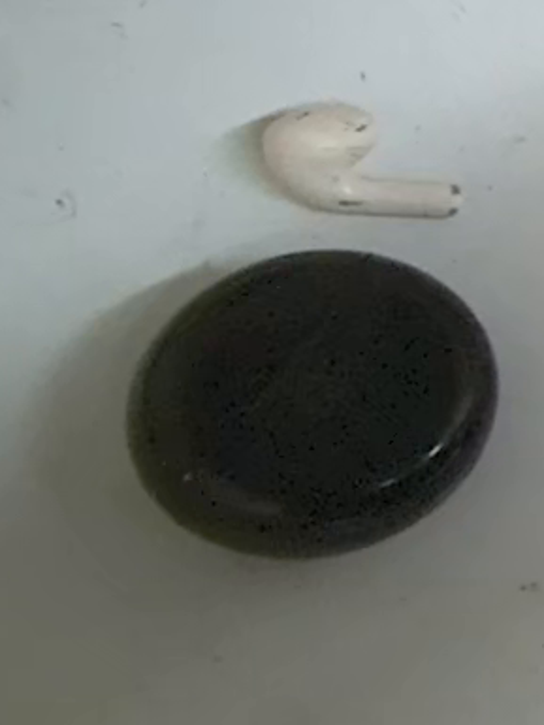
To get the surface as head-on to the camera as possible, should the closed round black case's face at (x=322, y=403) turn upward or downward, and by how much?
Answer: turn it down by 23 degrees
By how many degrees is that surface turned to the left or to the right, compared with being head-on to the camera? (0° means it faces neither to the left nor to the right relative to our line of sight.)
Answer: right by 1 degree
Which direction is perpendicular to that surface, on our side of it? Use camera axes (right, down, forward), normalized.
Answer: [0.00, -0.41, -0.91]
